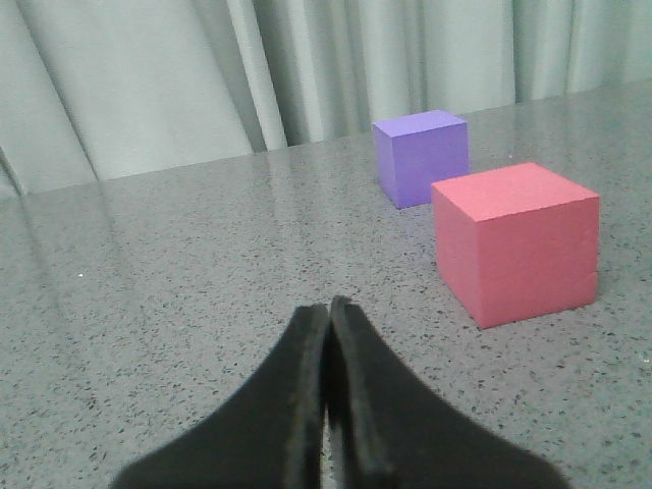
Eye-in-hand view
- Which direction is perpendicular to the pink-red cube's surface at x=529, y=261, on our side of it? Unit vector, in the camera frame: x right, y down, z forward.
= x=0.14, y=0.41, z=-0.90
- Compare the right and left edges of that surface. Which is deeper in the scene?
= right
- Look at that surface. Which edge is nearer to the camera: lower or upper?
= upper
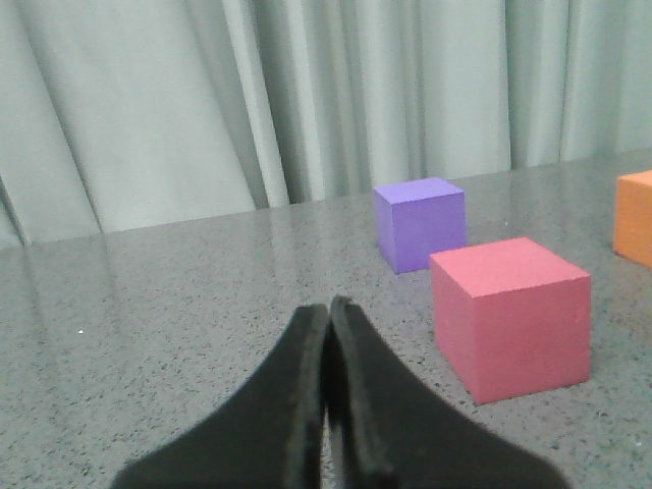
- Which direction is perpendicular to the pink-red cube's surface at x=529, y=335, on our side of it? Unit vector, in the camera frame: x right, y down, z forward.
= x=0.13, y=0.31, z=-0.94
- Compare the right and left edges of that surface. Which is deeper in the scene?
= right
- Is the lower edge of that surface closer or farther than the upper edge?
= farther
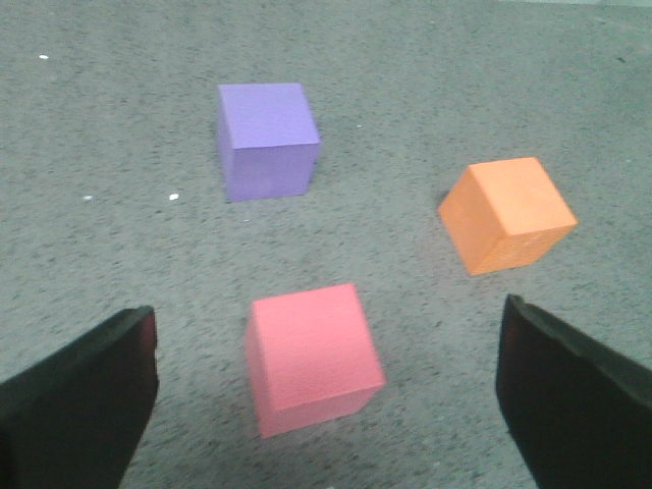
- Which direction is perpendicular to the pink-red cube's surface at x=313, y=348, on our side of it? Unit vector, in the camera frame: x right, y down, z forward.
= x=0.19, y=-0.52, z=-0.83
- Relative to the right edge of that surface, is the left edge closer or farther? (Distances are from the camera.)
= closer
